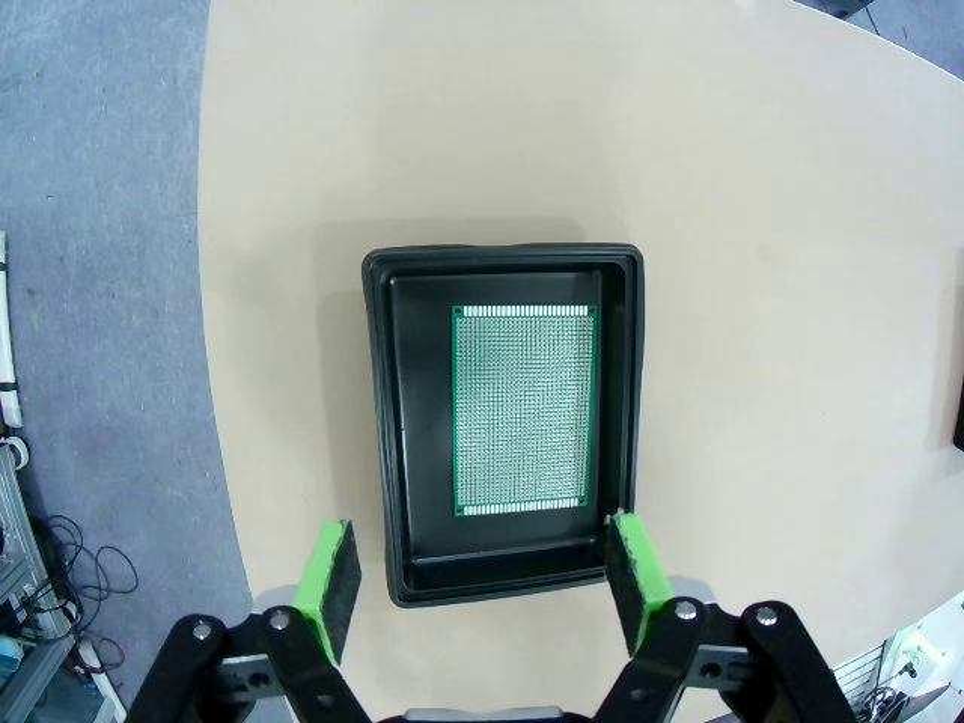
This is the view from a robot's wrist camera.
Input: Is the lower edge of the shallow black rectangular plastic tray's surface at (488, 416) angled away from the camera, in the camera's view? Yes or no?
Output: yes
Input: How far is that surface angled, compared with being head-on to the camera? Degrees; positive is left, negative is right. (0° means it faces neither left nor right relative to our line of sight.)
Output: -10
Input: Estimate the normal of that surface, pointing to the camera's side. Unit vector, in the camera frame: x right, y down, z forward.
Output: [0.15, 0.19, -0.97]
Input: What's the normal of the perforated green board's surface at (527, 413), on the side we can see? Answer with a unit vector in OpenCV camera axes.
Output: [0.15, 0.19, -0.97]
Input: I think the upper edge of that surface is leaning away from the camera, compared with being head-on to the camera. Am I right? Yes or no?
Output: no
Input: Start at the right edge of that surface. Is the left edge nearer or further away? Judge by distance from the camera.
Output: nearer
